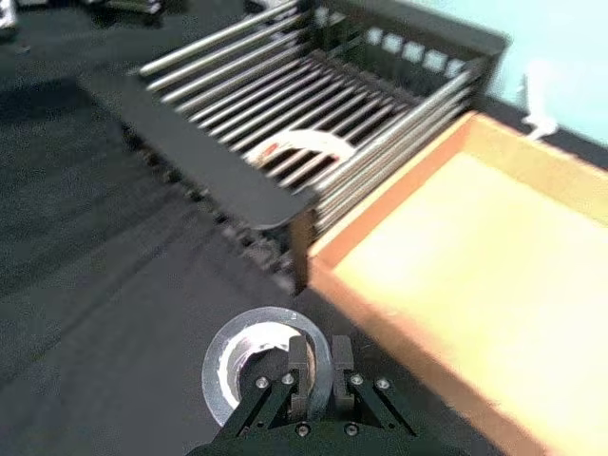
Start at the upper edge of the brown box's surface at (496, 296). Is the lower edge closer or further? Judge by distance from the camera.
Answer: closer
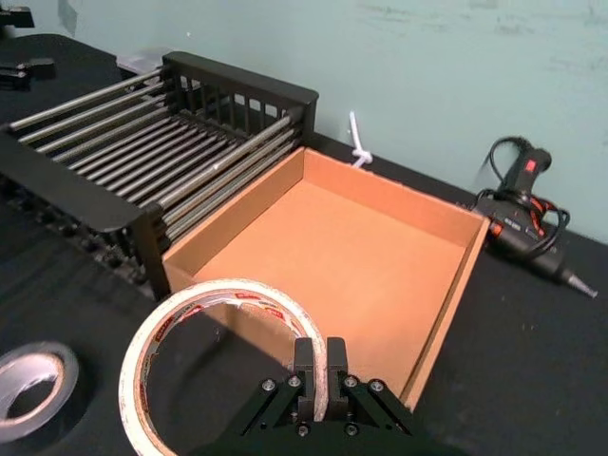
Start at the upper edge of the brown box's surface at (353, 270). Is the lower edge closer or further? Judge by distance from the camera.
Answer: closer
